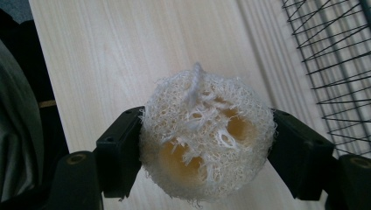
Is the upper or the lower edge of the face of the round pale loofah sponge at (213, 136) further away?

lower

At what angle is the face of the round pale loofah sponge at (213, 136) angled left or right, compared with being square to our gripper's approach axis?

1 degree right

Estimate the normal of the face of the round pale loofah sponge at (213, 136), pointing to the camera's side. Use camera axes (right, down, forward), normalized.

x=0.02, y=0.11, z=-0.99

